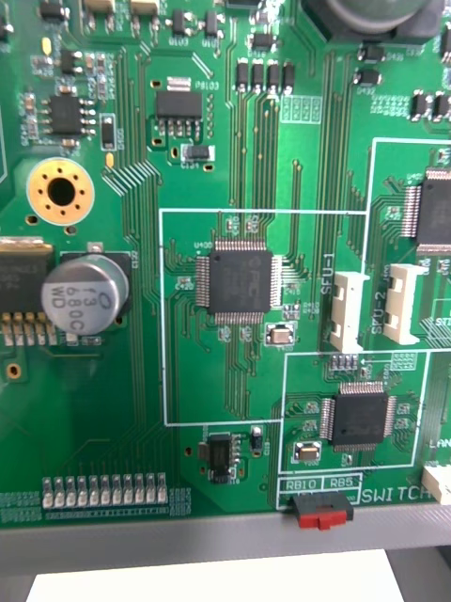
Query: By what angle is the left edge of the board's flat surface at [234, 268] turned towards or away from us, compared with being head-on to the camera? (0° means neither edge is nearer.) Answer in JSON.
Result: {"direction": "towards", "degrees": 7}
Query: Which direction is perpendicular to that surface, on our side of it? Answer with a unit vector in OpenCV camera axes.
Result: [0.10, 0.22, -0.97]
